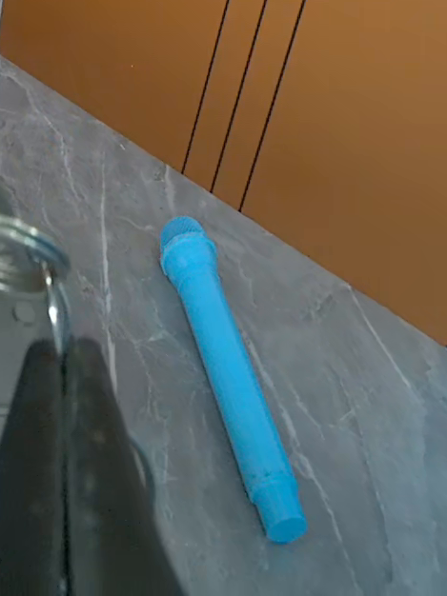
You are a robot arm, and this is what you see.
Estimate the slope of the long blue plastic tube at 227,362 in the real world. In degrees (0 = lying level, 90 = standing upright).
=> 4°
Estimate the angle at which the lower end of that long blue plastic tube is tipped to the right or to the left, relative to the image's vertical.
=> 20° to the right
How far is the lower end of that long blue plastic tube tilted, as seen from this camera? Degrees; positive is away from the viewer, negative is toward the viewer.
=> -34
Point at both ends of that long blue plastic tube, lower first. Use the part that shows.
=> 292,541 and 176,218
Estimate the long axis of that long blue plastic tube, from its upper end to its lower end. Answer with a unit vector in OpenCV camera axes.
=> [0.30, 0.75, -0.60]
